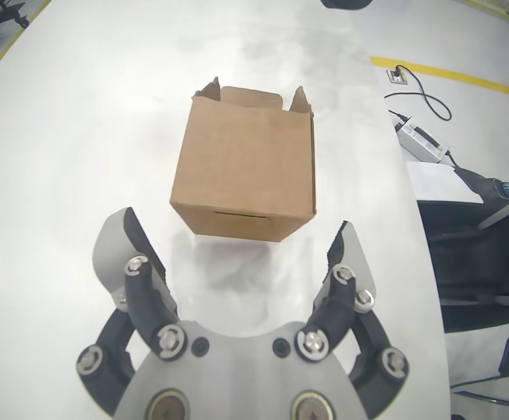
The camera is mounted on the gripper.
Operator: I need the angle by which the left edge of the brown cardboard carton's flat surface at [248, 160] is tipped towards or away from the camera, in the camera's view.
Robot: towards by 6°
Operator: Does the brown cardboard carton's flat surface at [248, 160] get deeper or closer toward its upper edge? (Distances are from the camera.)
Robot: deeper
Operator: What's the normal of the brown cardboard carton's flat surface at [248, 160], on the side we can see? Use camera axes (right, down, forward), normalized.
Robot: (0.12, -0.35, -0.93)
